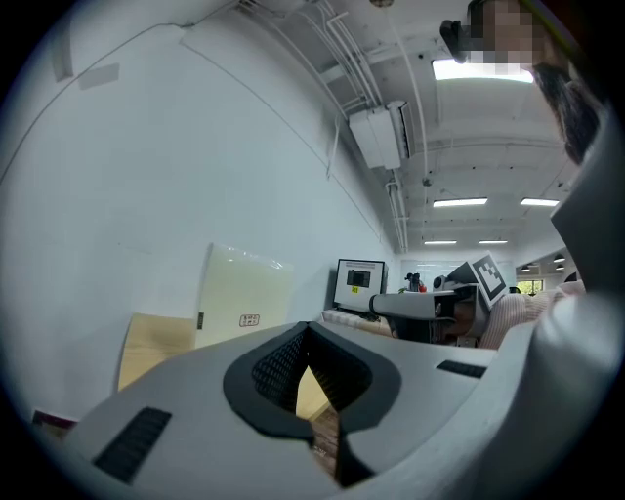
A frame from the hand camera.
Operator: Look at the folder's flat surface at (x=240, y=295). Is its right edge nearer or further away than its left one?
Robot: further away
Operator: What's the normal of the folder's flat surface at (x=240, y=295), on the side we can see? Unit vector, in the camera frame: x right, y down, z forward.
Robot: [0.78, 0.04, -0.62]
